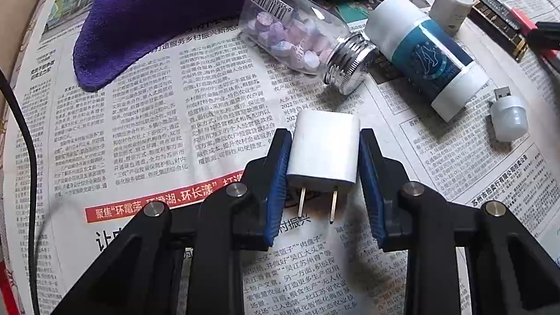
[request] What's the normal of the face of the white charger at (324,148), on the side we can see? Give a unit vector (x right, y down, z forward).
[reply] (-0.05, -0.29, -0.96)
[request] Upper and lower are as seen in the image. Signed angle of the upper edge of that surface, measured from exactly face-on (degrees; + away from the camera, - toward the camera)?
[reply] 19
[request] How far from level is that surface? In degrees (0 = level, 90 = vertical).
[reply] 2 degrees
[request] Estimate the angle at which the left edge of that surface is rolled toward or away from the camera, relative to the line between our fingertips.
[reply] 5 degrees toward
